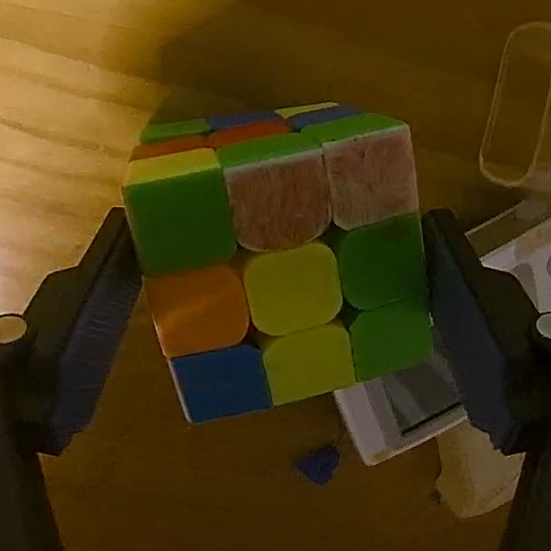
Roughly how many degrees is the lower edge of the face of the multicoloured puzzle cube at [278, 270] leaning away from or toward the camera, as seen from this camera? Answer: Away by 23°.
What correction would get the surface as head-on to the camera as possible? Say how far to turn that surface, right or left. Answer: Turn it left by 10°.
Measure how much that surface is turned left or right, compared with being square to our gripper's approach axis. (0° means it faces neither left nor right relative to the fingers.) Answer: Right by 8°.
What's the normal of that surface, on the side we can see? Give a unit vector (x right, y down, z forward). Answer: x=0.15, y=0.40, z=-0.90
